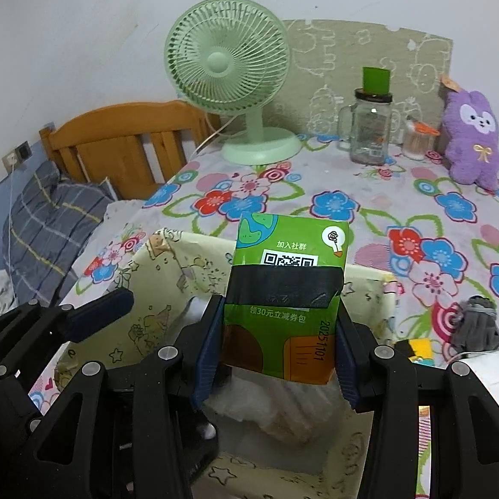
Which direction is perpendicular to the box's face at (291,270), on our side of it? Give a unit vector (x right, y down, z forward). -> (-0.25, -0.43, -0.87)
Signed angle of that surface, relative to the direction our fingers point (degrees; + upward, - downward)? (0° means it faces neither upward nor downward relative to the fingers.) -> 43
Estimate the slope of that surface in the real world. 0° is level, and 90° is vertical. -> 20 degrees
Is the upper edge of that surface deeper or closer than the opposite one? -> Deeper
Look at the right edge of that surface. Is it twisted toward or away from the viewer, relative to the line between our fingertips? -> Toward the viewer
